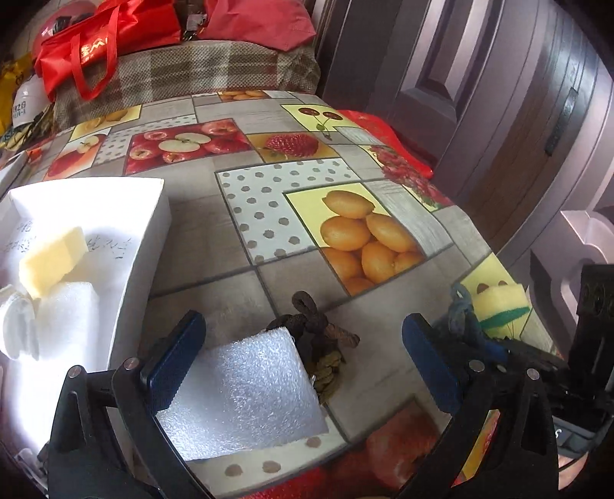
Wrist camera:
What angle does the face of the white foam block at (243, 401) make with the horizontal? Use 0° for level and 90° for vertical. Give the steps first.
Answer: Normal (right, down, forward): x=0.04, y=-0.57, z=-0.82
Up: x=0.21, y=-0.60, z=-0.77
Result: 10°
